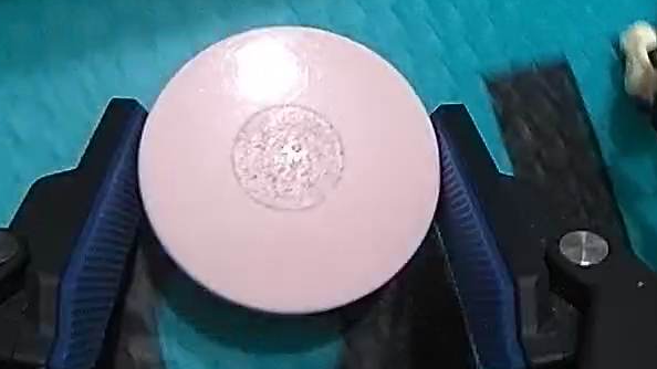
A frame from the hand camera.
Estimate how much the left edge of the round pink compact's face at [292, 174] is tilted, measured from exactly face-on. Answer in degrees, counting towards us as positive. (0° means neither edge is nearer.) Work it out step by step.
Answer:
Normal (right, down, forward): (0.13, -0.22, -0.97)
Result: 5
